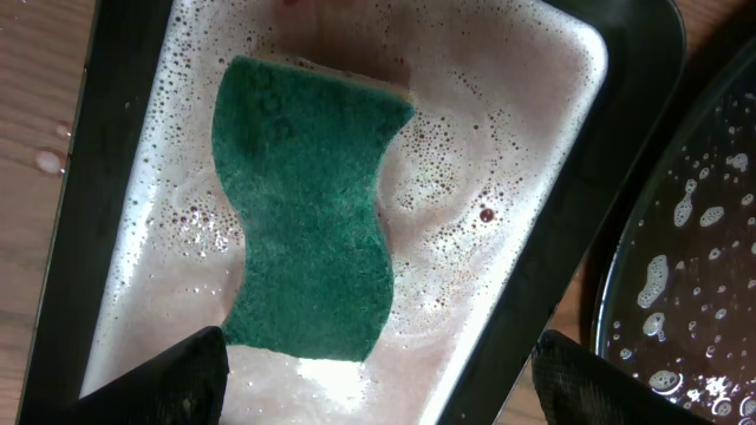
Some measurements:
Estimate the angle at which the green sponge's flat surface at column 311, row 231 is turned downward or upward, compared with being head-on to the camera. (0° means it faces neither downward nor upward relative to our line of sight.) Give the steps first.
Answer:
Normal (right, down, forward): x=0.14, y=0.28, z=-0.95
Result: down by 19 degrees
